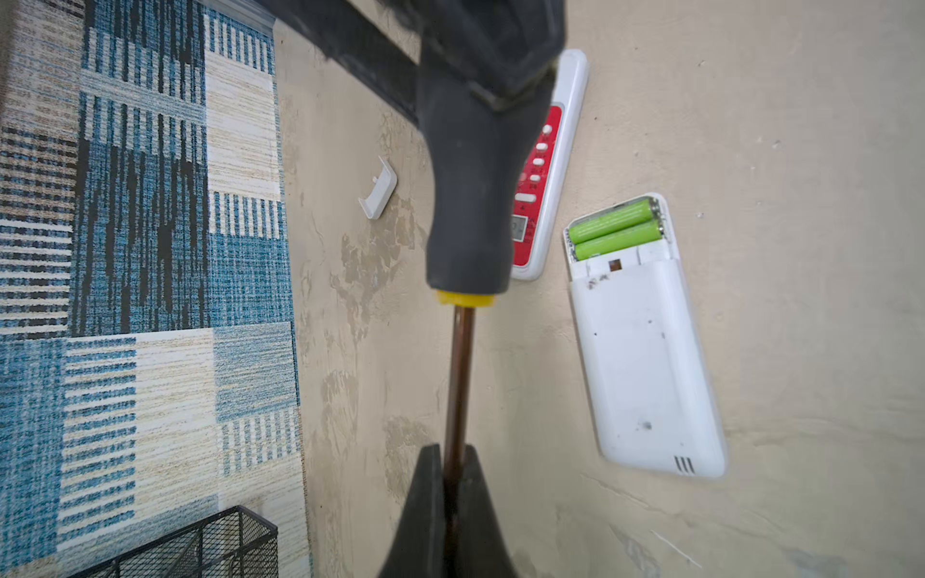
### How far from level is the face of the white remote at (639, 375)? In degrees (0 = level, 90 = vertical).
1 degree

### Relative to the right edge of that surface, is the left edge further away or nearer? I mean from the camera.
further away

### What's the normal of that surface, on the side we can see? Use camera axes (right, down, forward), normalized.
[-0.67, -0.02, -0.75]

